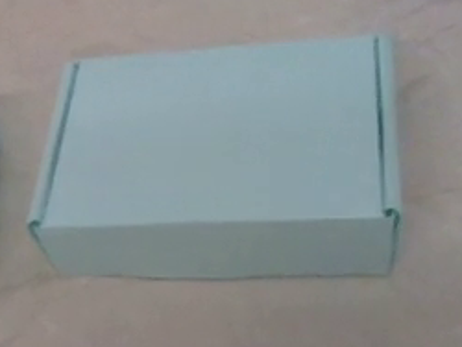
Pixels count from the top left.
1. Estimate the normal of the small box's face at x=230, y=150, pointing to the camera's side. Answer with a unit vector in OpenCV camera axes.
[-0.13, -0.61, -0.78]
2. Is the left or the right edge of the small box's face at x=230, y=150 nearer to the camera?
the right edge
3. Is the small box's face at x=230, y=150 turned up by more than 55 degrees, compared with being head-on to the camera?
no
